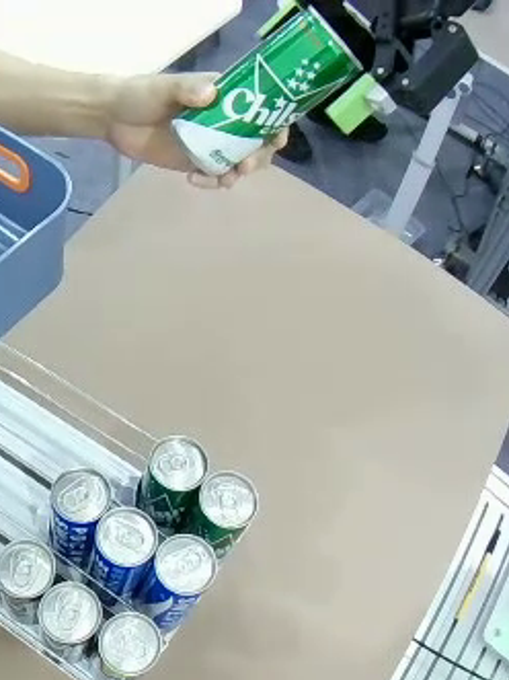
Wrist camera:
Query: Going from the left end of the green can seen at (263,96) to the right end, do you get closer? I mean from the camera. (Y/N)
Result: Y
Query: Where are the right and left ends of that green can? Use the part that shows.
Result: (333,32) and (193,162)
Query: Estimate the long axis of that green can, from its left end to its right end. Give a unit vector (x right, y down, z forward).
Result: x=0.73, y=-0.48, z=-0.49
